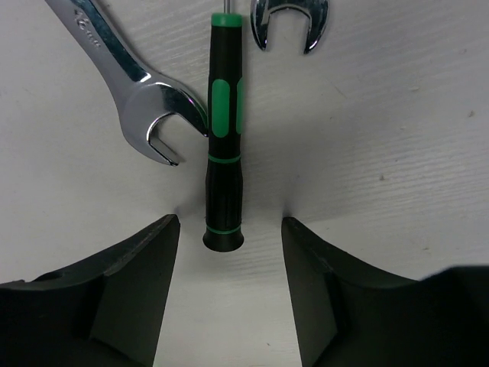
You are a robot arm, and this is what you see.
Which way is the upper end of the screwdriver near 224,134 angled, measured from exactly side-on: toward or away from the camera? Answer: Toward
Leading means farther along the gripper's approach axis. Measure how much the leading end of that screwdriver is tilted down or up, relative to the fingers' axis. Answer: 70° up
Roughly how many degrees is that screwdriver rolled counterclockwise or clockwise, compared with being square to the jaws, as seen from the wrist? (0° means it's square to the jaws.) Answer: 2° clockwise
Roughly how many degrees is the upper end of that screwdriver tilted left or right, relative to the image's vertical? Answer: 1° right
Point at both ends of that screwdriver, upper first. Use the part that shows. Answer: 226,0 and 223,251
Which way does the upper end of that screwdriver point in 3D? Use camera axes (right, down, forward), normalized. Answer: [0.04, -0.86, -0.50]
